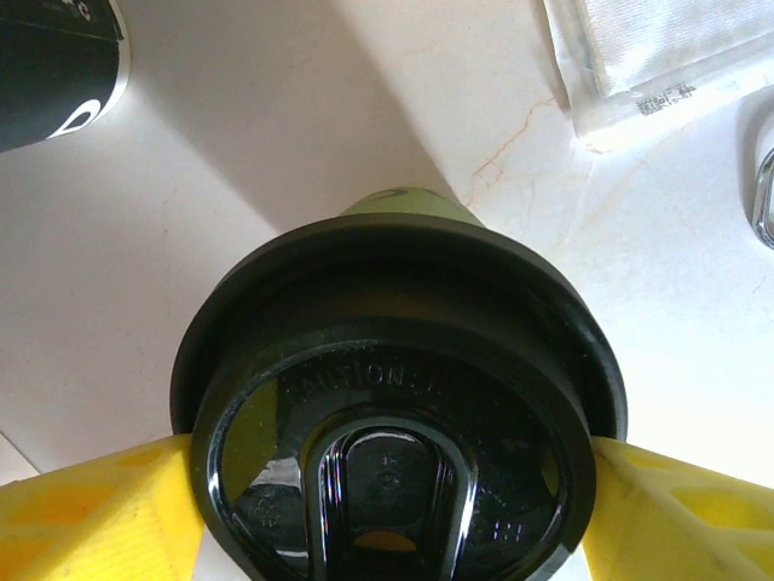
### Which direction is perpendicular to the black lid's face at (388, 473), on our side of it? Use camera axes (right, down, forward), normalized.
(-0.05, 0.39, -0.92)

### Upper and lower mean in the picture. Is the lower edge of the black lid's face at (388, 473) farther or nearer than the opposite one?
Farther

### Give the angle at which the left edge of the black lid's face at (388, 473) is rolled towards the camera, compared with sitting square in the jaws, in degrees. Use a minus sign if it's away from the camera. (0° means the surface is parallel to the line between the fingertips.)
-2

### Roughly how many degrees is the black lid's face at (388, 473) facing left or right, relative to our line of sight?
Left by 4°

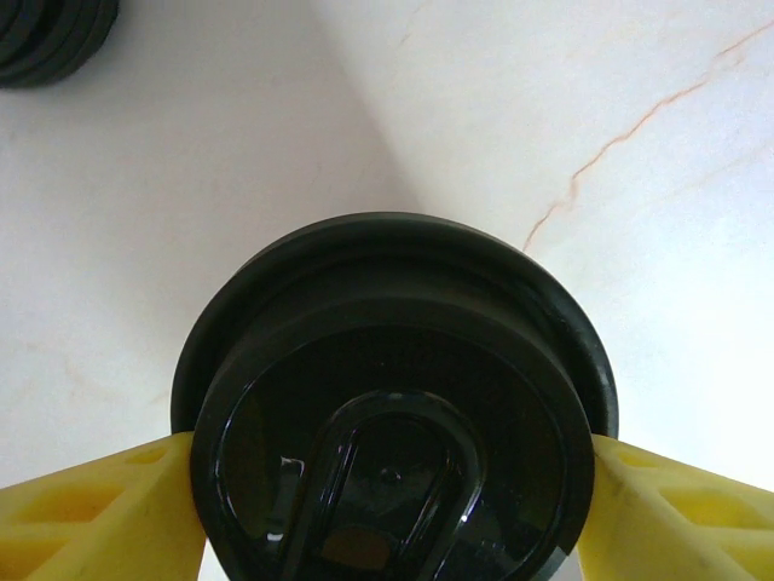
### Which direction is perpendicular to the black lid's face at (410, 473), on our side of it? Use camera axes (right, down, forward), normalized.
(-0.01, 0.27, -0.96)

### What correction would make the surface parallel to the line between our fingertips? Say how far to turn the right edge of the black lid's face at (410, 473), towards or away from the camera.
0°

